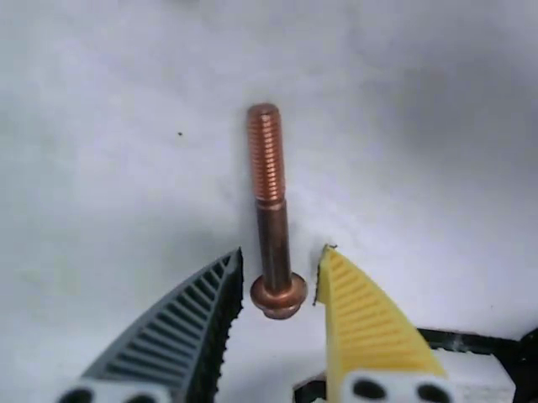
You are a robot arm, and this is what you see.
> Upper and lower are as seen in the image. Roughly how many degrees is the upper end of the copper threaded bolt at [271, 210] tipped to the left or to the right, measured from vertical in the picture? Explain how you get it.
Ends: upper [261, 103]; lower [280, 319]
Result: 5 deg to the left.
